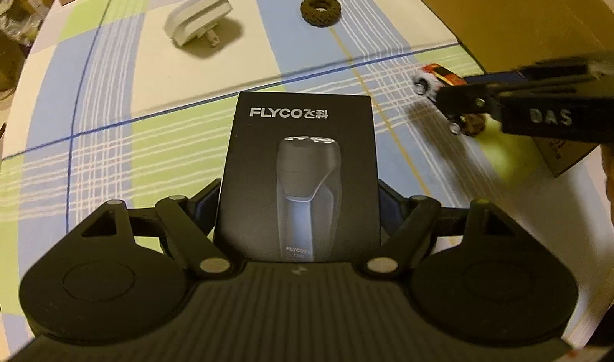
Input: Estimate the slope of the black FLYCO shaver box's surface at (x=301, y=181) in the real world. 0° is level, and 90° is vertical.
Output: 2 degrees
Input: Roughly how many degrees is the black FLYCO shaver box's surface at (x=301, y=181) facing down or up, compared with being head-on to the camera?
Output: up by 19 degrees
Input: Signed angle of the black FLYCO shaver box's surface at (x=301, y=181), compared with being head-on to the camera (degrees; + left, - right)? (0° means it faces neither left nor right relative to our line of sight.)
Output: 0
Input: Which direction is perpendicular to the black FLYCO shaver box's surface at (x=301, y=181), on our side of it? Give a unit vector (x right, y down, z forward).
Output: (0.02, -0.33, -0.94)
